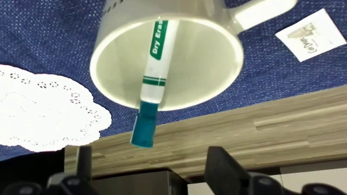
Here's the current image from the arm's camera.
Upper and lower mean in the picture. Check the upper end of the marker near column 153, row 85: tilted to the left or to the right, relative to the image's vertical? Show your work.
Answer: Ends: upper column 167, row 19; lower column 140, row 147
Result: To the right
